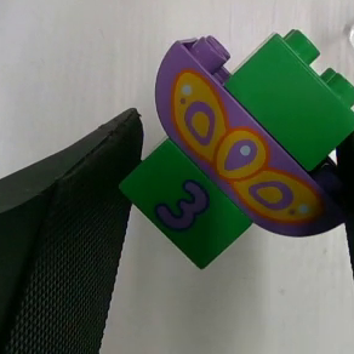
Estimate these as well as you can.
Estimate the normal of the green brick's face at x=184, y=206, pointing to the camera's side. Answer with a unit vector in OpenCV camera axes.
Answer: (-0.23, 0.34, -0.91)
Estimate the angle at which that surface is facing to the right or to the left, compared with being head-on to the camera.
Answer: left by 14°
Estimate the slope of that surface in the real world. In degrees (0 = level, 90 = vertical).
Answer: 18°
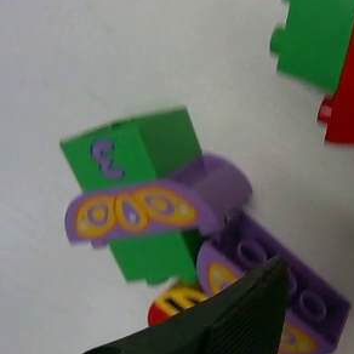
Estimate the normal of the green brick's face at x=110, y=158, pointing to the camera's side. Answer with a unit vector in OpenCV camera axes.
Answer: (-0.48, 0.32, -0.82)
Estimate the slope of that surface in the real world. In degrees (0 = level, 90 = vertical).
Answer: 2°
